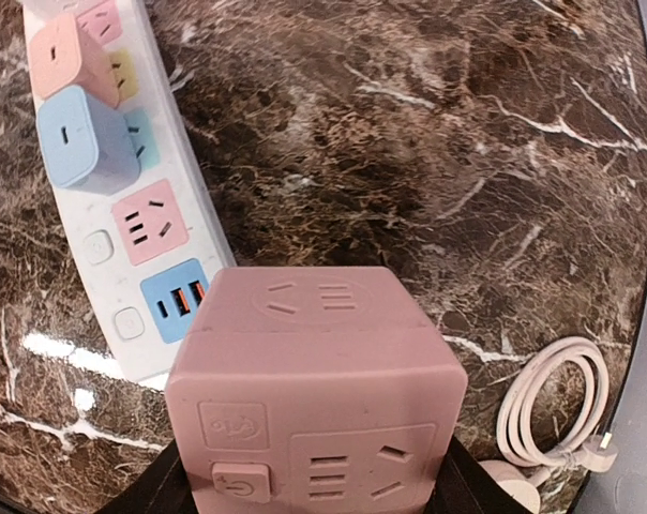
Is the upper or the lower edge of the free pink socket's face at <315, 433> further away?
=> Lower.
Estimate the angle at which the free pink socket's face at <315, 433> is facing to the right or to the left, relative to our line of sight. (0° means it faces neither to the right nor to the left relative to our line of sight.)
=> Right by 7°.
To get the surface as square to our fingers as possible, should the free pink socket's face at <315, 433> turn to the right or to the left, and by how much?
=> Turn it left by 5°.
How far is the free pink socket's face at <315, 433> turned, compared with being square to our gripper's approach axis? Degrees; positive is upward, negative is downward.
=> 10
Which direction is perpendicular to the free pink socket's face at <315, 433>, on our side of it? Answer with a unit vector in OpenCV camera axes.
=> x=0.11, y=0.26, z=-0.96
